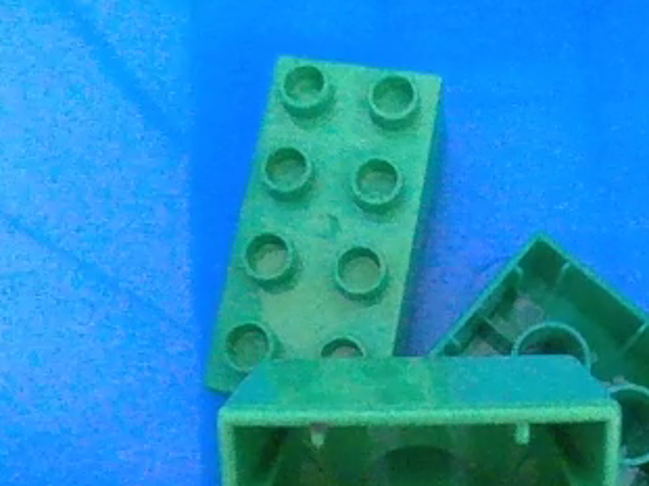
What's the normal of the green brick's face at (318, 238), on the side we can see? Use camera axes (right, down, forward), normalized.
[-0.12, -0.33, -0.94]
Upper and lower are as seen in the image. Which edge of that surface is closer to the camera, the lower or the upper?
Lower
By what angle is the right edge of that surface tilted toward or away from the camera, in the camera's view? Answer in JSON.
{"direction": "toward", "degrees": 8}
